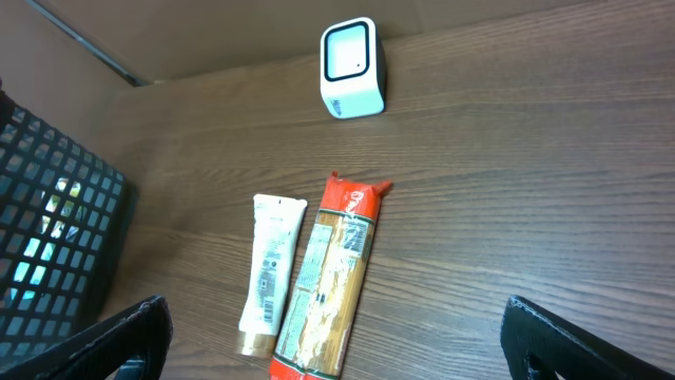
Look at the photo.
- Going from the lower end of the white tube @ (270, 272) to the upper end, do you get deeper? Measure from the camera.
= Yes
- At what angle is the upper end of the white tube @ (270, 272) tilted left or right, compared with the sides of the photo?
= 9 degrees right
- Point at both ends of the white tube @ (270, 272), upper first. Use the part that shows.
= (282, 196) and (257, 356)
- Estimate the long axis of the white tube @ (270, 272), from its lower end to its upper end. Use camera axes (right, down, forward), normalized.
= (0.08, -0.91, 0.42)
